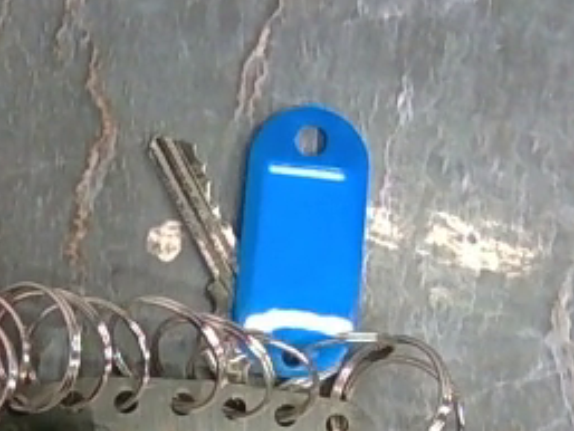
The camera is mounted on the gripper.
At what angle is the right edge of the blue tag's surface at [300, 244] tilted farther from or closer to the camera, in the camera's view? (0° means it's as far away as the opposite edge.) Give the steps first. Normal (right, down, forward): [0.30, -0.11, -0.95]
Result: farther from the camera by 18°
